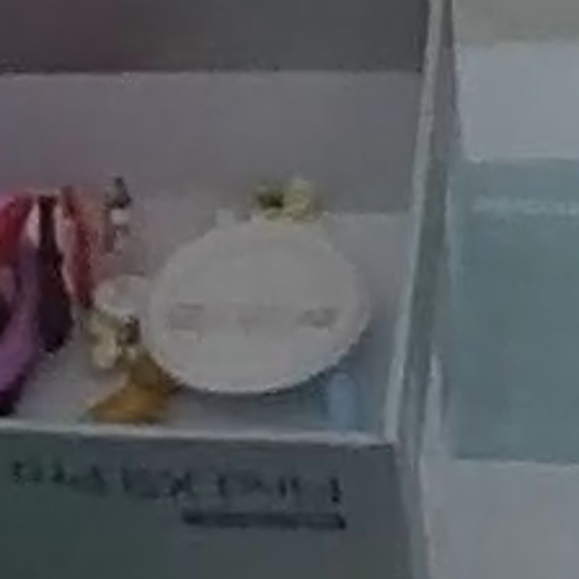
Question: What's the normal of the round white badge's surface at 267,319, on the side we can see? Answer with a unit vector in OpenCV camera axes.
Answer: [-0.11, -0.69, -0.72]

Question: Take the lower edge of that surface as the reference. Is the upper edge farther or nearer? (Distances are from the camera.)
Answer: Farther.

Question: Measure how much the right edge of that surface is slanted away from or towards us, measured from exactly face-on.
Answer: Towards by 9°.

